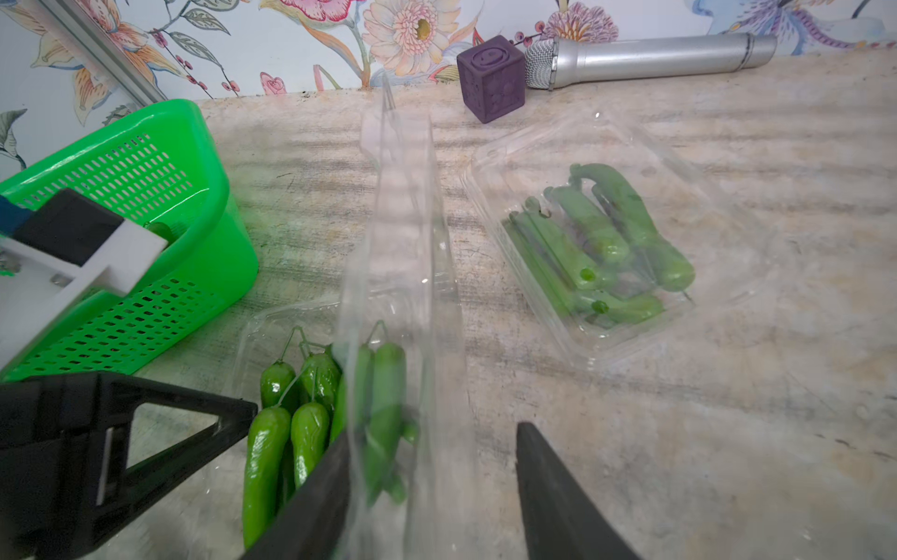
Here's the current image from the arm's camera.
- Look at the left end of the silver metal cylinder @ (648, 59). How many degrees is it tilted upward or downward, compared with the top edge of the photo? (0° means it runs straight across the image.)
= Down by 4 degrees
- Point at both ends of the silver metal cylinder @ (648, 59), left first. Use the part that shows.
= (551, 65) and (774, 50)
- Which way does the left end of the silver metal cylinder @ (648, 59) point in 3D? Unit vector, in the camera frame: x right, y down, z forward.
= (-0.99, -0.05, 0.15)
